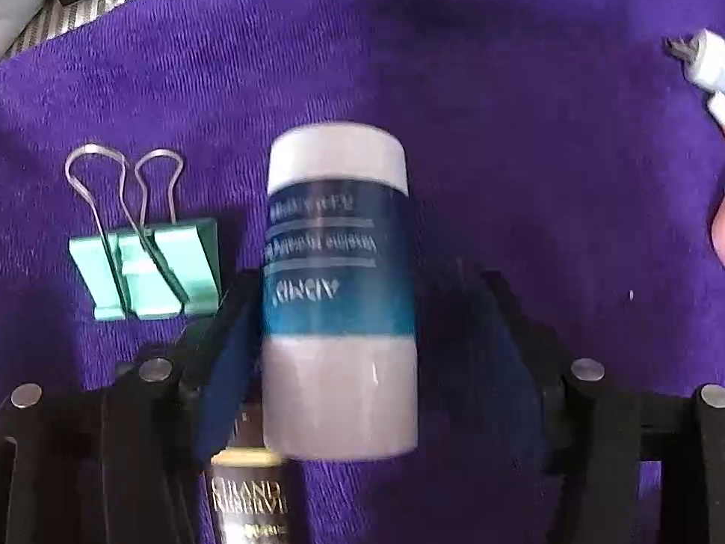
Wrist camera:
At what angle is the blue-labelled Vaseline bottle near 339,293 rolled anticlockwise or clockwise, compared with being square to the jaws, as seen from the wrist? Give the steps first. Ends: upper 334,122; lower 347,462
Axis, lower to upper (right, down, forward): [-0.05, -0.98, 0.17]
Fingers: [0.01, -0.48, 0.88]
Result: Anticlockwise by 4 degrees.
